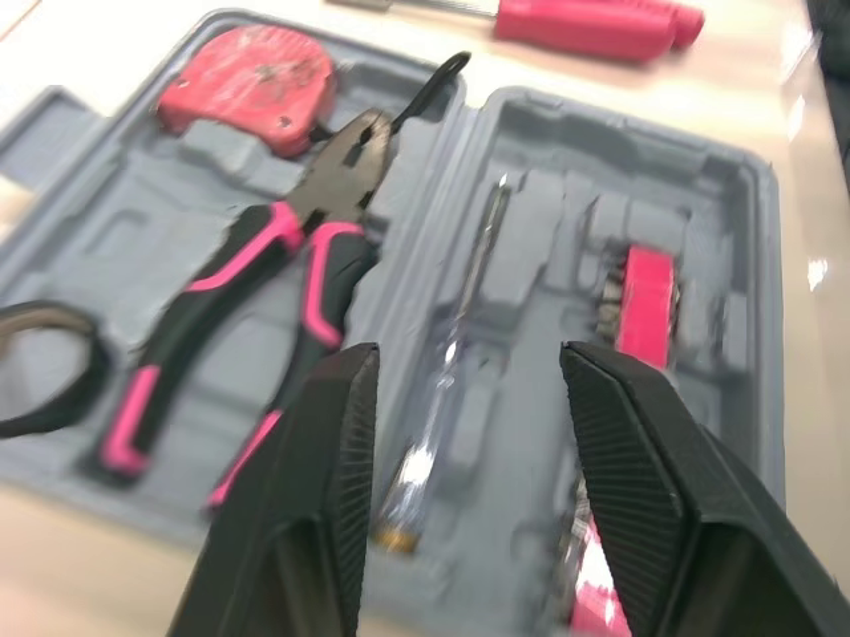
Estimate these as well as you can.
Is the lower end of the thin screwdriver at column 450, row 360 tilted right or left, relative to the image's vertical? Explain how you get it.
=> Ends: lower column 394, row 552; upper column 504, row 175
Result: left
